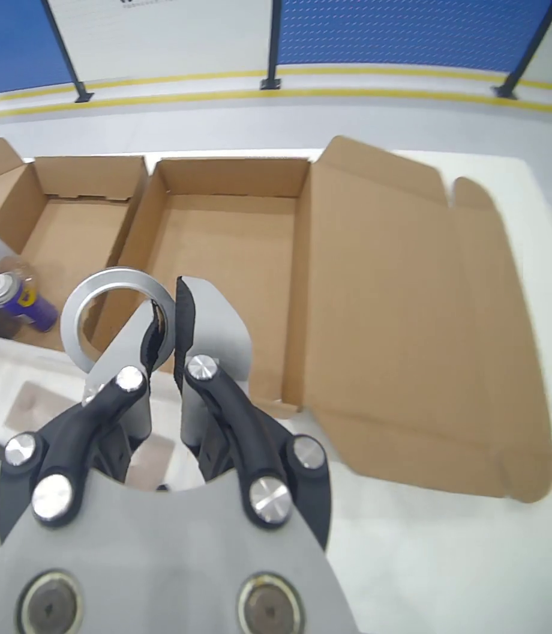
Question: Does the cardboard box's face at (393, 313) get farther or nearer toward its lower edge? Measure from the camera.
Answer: Nearer

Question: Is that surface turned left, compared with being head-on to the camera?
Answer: No

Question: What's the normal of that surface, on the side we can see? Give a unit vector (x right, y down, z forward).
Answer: x=0.43, y=-0.34, z=-0.84

